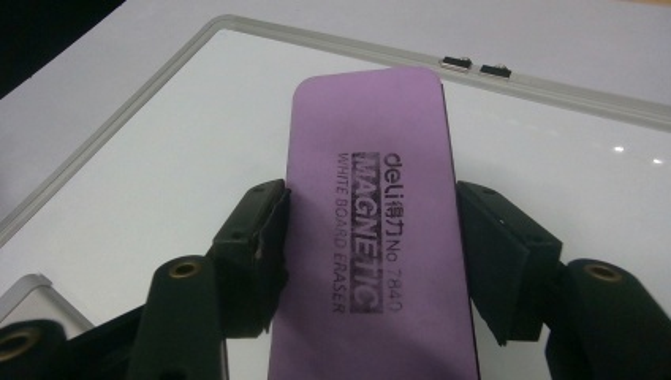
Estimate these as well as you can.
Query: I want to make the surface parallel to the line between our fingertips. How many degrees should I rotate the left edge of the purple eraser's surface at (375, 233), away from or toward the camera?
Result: turn it 10° toward the camera
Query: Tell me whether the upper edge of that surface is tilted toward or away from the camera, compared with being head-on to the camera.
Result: away from the camera
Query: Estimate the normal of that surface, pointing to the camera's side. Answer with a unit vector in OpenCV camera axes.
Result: [-0.16, -0.34, -0.93]
